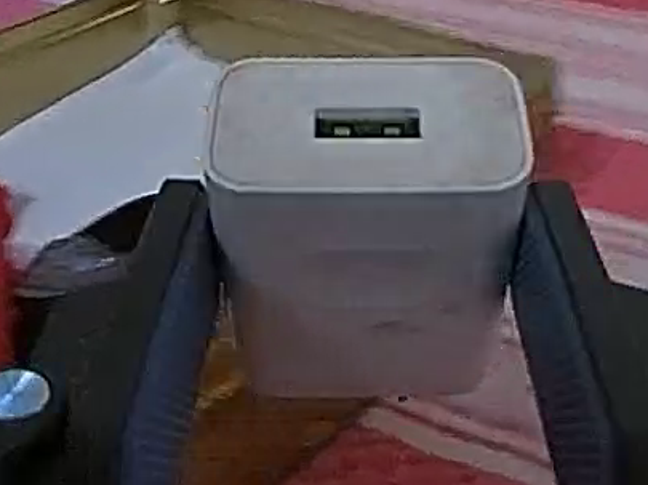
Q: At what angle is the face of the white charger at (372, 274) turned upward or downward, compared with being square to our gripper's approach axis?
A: Downward by 10°
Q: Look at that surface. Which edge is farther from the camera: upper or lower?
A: The lower edge
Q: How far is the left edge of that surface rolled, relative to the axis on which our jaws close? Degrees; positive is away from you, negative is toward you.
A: 2
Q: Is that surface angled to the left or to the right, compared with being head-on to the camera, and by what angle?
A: To the left by 2°
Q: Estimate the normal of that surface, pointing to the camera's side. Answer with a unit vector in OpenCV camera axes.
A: (-0.06, 0.67, -0.74)
